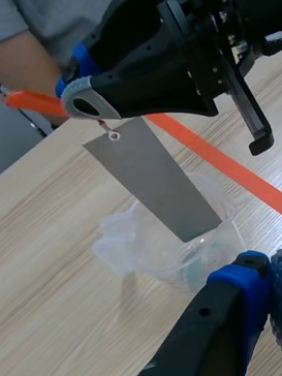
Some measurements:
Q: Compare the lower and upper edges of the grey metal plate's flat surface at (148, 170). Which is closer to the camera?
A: The upper edge.
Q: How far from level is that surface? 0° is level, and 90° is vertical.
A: 77°.
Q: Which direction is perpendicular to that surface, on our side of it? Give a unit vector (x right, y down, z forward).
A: (-0.01, 0.58, -0.81)
